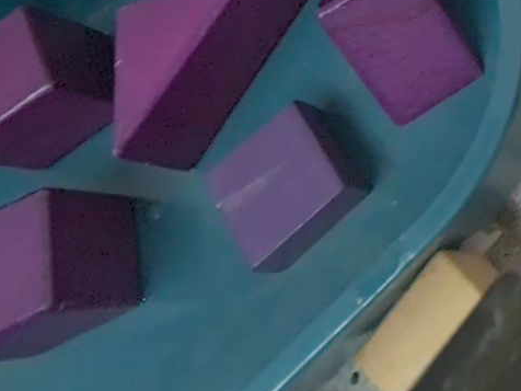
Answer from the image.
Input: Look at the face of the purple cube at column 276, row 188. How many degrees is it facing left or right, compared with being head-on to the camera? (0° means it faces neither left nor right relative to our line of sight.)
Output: Left by 34°
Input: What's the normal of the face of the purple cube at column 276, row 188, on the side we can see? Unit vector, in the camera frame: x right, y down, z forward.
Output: (-0.56, -0.11, -0.82)
